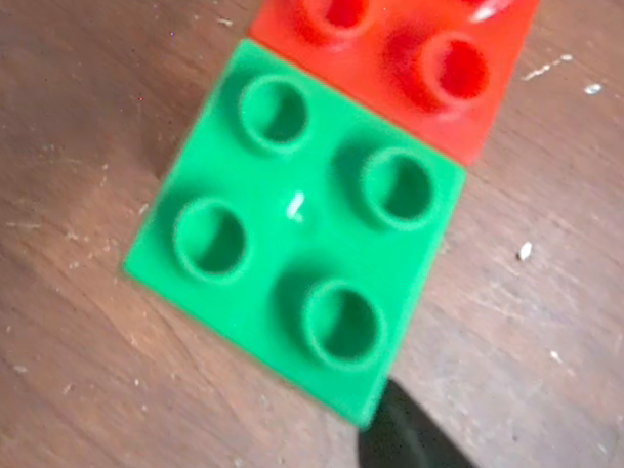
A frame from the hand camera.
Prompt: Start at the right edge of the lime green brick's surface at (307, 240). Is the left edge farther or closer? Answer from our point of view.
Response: Closer.

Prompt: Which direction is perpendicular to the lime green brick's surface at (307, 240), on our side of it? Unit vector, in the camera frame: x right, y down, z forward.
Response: (0.25, -0.05, -0.97)

